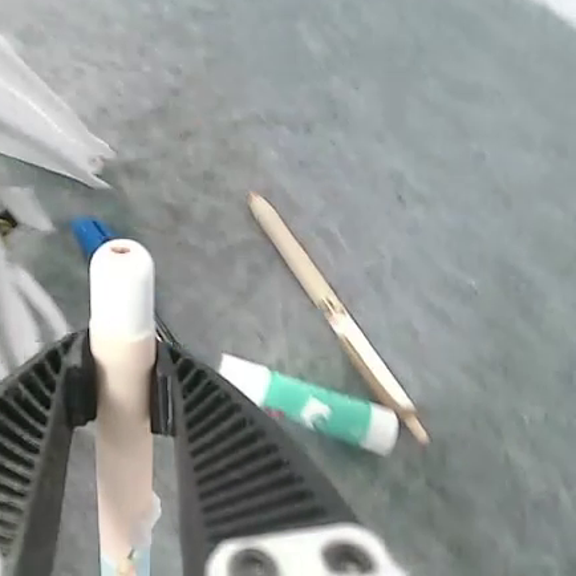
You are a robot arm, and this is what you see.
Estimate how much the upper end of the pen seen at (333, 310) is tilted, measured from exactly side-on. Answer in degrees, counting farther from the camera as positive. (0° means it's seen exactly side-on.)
8
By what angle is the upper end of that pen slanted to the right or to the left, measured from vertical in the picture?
left by 35 degrees
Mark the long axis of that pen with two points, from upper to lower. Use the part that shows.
(251, 192) and (425, 444)
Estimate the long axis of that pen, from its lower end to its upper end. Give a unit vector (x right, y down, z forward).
[-0.54, -0.82, 0.19]
